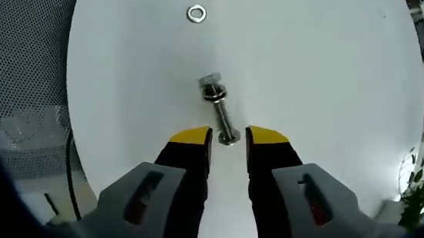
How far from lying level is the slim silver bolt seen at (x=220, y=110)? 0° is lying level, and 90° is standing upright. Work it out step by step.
Ends: upper (x=208, y=75); lower (x=232, y=144)
Axis, lower to upper (right, down, forward): [-0.31, -0.93, -0.22]
Up: [0.11, 0.15, -0.98]
Result: 2°
